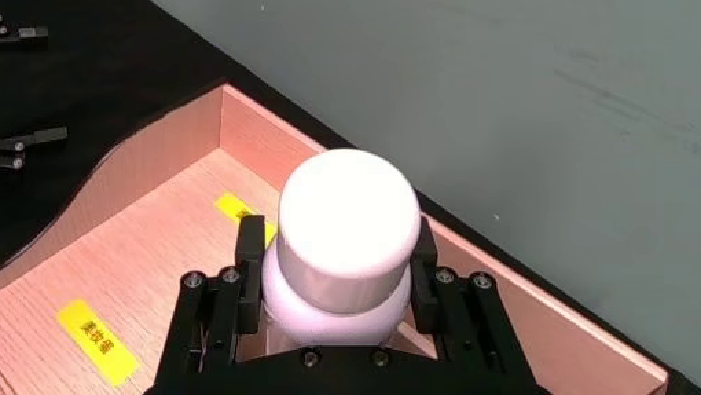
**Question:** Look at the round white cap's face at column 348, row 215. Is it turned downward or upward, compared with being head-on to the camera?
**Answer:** upward

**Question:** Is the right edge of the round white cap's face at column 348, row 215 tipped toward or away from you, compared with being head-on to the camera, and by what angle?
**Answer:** 5 deg away from me

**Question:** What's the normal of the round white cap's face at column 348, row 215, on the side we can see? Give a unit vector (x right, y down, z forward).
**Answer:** x=0.08, y=-0.60, z=-0.80

